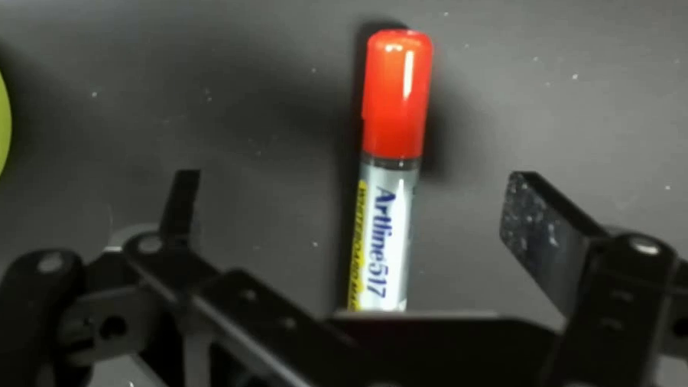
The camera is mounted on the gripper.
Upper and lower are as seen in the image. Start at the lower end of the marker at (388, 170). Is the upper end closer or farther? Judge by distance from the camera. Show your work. Ends: upper (401, 29); lower (374, 314)
Axis, lower to upper (right, down, forward): [0.08, -0.93, -0.35]
Result: closer
